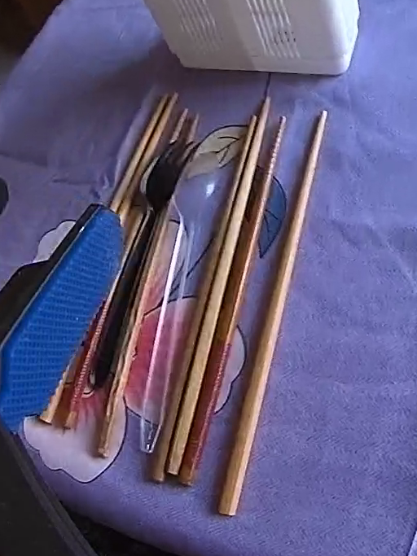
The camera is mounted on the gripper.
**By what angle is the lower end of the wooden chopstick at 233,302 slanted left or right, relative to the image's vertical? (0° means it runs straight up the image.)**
15° left

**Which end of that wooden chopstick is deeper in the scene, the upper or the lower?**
the upper end

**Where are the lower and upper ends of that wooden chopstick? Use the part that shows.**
186,485 and 283,116

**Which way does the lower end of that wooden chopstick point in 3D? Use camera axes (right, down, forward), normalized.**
x=-0.28, y=0.92, z=-0.26

